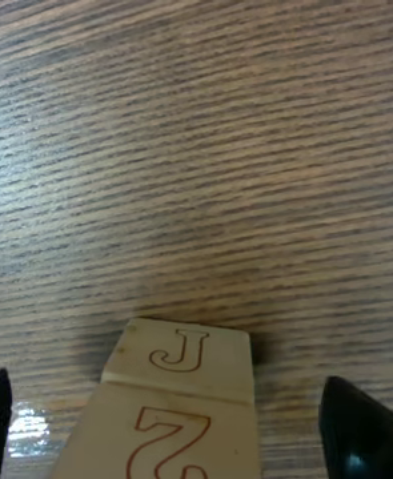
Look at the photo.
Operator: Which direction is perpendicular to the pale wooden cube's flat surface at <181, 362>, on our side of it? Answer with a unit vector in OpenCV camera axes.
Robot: (0.10, -0.95, -0.31)
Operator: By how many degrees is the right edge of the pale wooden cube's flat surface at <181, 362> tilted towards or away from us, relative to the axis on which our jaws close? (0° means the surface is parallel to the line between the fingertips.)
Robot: 4° away
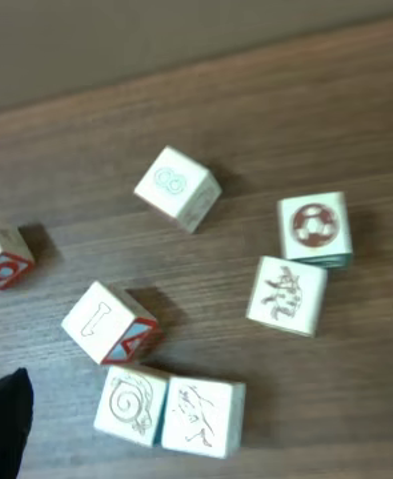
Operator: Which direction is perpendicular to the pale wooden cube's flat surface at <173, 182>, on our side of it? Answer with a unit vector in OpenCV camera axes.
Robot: (-0.25, -0.26, -0.93)
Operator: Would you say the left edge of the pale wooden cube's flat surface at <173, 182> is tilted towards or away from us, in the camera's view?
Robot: Away
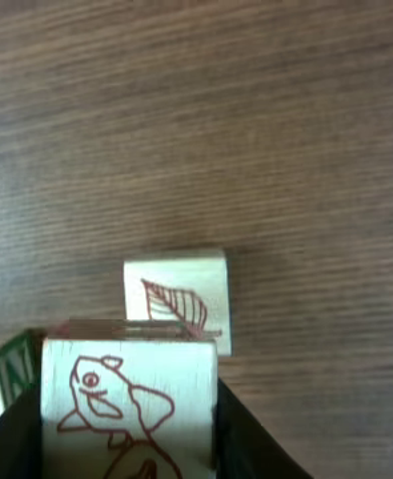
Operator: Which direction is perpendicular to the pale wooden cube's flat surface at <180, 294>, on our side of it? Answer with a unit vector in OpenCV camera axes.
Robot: (0.02, 0.10, -0.99)
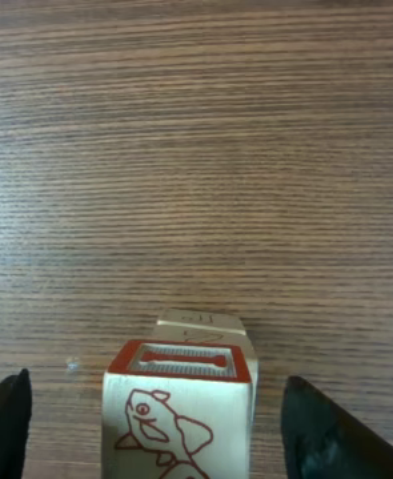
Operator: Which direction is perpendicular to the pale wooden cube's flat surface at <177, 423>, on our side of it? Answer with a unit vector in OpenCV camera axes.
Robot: (-0.02, -0.01, -1.00)
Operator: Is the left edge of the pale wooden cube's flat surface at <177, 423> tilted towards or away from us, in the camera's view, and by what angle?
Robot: 4° away
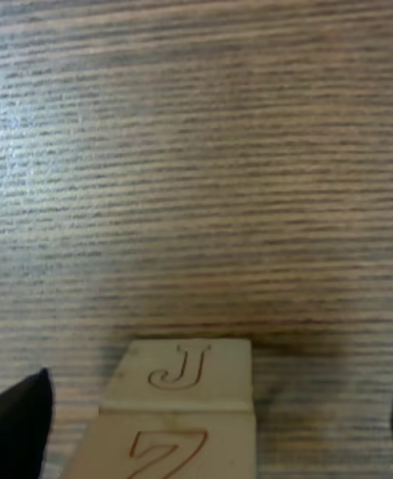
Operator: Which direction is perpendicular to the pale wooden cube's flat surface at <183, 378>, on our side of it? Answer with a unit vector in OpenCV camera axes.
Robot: (-0.05, -0.98, -0.19)
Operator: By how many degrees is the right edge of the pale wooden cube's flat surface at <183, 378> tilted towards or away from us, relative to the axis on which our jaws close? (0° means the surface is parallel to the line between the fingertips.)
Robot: 2° towards
